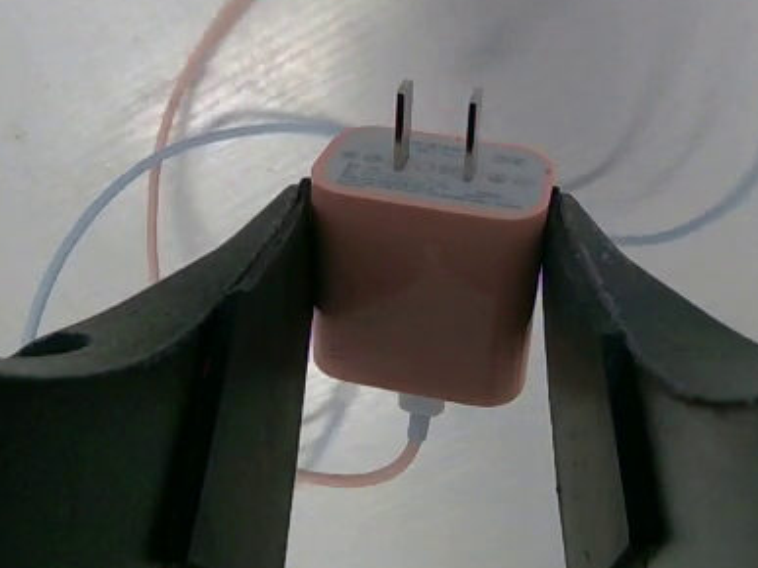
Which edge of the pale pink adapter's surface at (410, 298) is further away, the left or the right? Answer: Left
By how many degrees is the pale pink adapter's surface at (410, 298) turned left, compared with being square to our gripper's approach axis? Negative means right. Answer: 7
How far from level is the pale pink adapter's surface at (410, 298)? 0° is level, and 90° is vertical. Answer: 17 degrees
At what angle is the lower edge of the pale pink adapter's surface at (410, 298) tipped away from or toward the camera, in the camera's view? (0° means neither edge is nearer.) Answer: Away by 37 degrees
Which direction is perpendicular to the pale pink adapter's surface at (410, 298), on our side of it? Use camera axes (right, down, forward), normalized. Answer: [-0.21, 0.57, -0.79]
